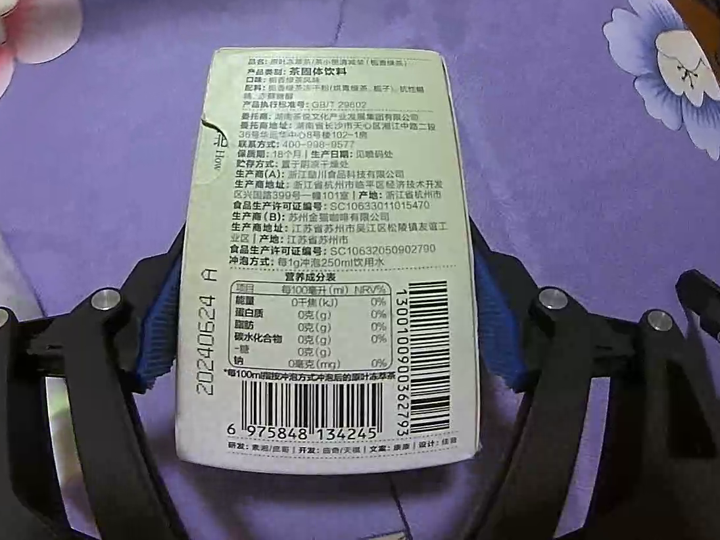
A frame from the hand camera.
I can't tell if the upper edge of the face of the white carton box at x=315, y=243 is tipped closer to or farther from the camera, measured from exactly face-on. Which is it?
farther from the camera
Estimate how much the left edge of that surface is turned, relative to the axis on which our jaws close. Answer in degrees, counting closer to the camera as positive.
0
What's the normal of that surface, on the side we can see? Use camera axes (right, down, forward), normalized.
x=0.11, y=-0.17, z=-0.98
